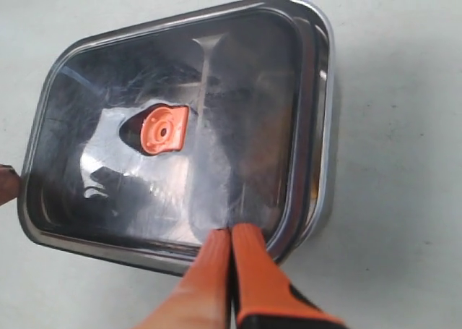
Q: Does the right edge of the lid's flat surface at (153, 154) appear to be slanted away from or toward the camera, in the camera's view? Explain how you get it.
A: Normal (right, down, forward): [-0.48, -0.25, -0.84]
Result: toward the camera
